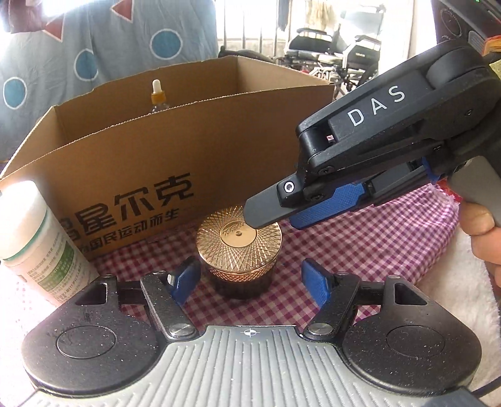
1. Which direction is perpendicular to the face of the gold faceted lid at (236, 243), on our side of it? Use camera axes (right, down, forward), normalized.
[-0.03, -0.68, -0.73]
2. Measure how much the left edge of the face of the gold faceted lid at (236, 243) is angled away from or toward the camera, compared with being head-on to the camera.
Away by 5°.
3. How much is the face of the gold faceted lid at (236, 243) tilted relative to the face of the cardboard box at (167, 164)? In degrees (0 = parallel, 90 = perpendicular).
89°.
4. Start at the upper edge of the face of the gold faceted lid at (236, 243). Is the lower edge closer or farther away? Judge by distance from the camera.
Closer.
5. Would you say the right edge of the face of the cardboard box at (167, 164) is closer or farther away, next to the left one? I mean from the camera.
Farther away.
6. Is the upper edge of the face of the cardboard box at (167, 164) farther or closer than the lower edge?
Closer.
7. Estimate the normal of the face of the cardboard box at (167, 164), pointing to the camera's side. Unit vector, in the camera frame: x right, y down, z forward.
[0.49, 0.61, -0.62]
